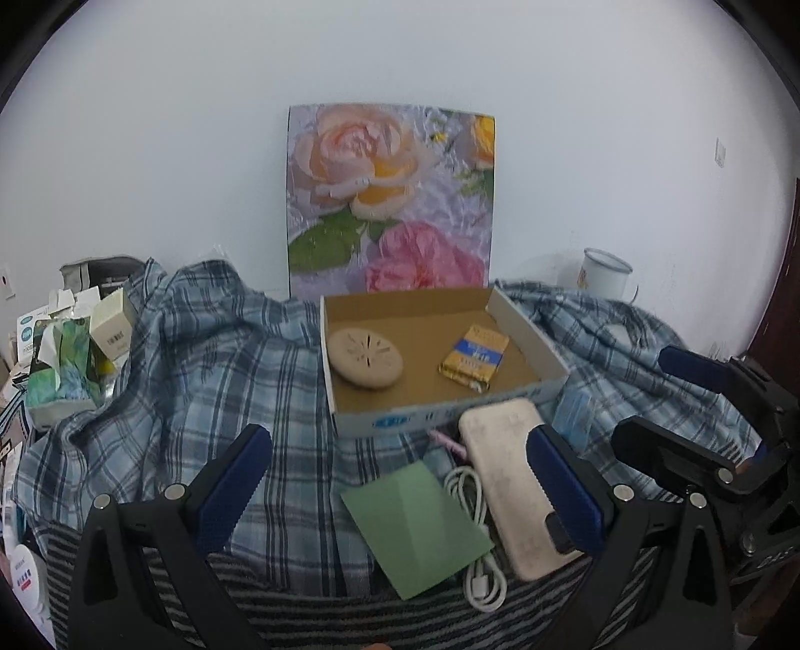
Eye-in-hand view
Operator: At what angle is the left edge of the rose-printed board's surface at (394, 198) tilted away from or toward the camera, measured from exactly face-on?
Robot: Toward by 8°.
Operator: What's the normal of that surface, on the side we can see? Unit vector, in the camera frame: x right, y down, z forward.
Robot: x=0.16, y=0.33, z=-0.93
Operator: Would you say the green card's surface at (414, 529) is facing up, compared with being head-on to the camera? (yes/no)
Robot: Yes.
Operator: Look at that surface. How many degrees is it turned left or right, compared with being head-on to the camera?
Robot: 0°.
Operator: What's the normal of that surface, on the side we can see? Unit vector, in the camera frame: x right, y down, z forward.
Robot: x=-0.03, y=-0.90, z=-0.44
